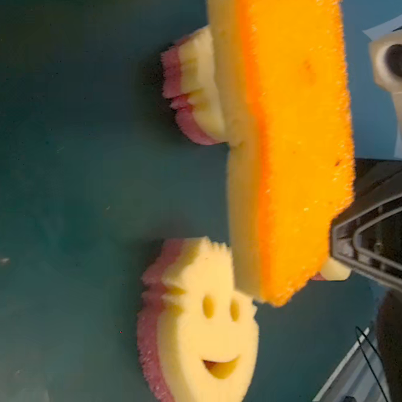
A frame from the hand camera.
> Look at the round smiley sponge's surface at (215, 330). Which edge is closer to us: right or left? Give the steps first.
Normal (right, down, forward): x=0.79, y=-0.06, z=-0.61
Result: left
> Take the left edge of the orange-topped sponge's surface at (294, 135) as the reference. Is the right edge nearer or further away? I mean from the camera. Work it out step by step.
Normal (right, down, forward): x=0.69, y=0.17, z=-0.71
Result: further away
